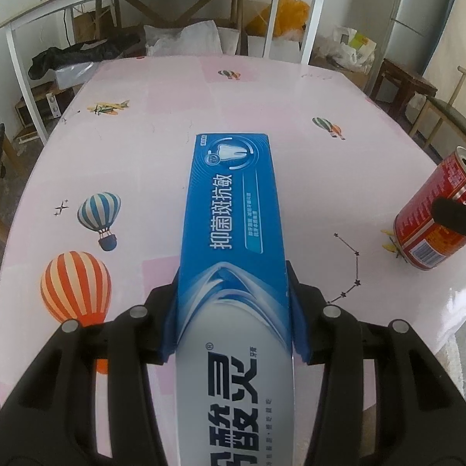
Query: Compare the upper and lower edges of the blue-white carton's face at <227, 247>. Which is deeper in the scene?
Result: upper
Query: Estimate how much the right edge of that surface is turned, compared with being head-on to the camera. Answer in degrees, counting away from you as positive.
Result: 0
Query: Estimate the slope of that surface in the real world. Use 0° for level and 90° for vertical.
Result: 6°
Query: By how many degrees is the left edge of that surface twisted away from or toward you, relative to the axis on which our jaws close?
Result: 1° toward
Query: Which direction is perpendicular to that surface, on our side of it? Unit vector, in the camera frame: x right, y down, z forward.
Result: (0.02, -0.46, -0.89)
